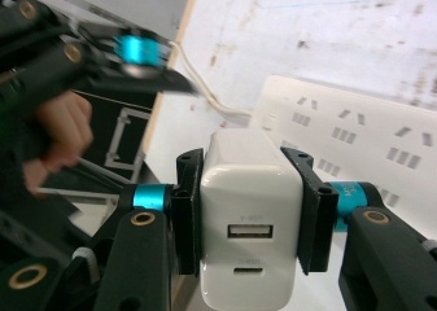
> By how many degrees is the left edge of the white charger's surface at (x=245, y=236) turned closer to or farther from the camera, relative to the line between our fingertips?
0°
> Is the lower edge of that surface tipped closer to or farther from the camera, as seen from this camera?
farther
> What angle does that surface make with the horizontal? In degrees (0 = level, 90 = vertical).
61°
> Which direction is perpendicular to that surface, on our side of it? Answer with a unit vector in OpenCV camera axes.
(0.03, 0.27, -0.96)
